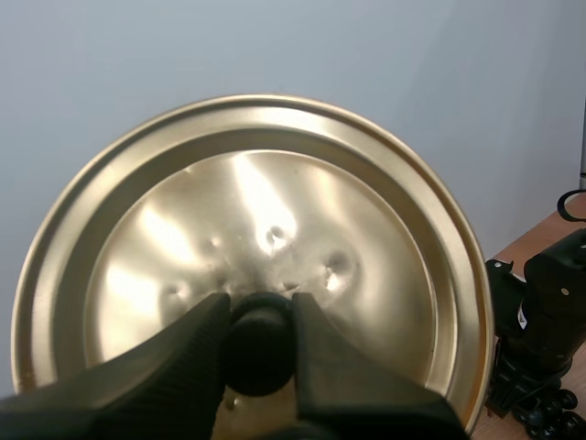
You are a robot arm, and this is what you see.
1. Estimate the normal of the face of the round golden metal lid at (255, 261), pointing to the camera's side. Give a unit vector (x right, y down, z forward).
[-0.01, 0.00, -1.00]
